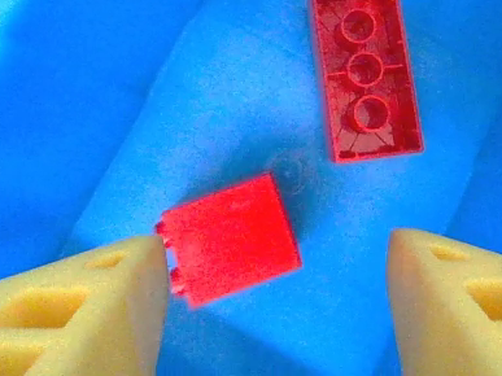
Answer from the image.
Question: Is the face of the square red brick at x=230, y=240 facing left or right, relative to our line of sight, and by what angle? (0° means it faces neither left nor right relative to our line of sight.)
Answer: left by 3 degrees

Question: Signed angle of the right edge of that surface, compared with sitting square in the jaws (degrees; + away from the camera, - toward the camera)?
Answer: 2

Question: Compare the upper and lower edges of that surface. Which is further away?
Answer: lower

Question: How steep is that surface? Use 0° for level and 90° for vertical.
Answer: 2 degrees

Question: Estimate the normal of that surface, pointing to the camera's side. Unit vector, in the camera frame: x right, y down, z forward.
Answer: [-0.01, 0.10, -0.99]

